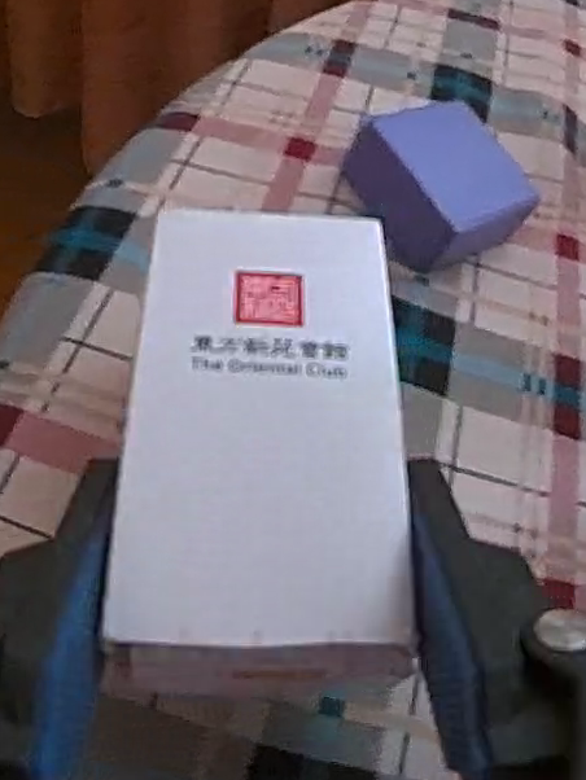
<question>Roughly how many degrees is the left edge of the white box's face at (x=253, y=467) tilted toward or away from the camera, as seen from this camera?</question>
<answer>3 deg toward the camera</answer>
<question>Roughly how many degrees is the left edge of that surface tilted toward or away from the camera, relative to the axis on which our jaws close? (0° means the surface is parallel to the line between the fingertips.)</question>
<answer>2 deg toward the camera</answer>
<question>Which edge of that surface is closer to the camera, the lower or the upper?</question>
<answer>The lower edge</answer>
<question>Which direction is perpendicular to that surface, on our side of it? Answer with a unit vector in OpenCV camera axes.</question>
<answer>[0.09, -0.51, -0.85]</answer>
